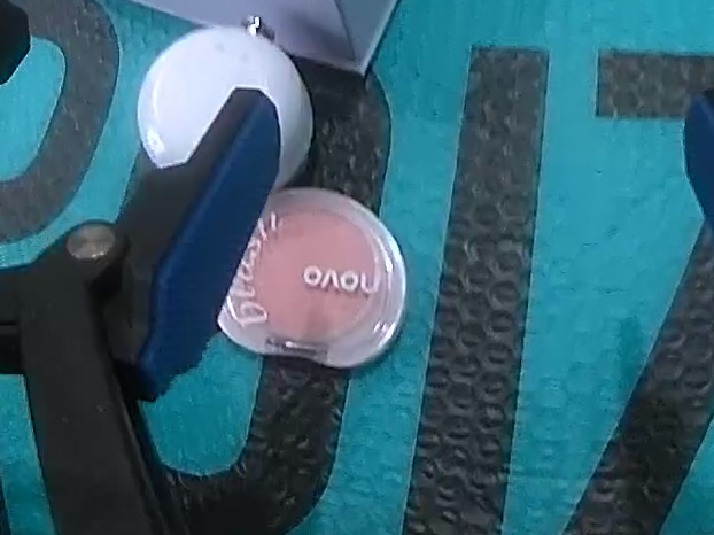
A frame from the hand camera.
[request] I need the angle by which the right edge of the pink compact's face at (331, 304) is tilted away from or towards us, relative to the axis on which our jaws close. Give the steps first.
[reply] Normal (right, down, forward): (-0.20, -0.19, -0.96)
Line between the fingertips: (0.99, 0.04, -0.16)
Result: towards by 3 degrees
